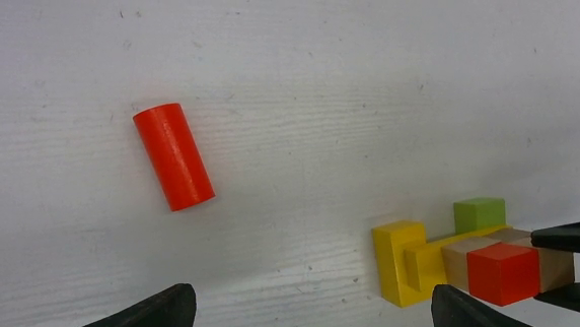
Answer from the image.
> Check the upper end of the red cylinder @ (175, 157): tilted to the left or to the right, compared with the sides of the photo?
to the left
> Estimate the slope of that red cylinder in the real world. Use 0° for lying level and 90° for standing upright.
2 degrees
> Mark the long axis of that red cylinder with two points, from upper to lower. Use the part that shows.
(153, 107) and (195, 204)
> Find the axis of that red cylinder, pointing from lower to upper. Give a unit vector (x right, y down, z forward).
x=-0.34, y=-0.94, z=-0.07
